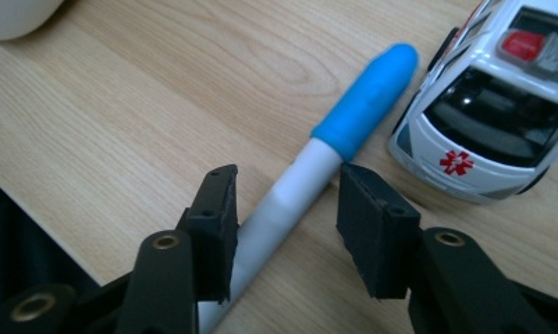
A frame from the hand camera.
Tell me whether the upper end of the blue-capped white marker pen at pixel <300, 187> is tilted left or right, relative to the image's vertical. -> Right
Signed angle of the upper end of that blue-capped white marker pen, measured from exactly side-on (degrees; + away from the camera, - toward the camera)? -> 4
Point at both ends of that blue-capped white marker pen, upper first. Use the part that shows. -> <406, 43> and <196, 328>
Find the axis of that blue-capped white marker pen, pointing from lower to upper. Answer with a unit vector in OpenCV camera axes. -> x=0.59, y=-0.80, z=0.07
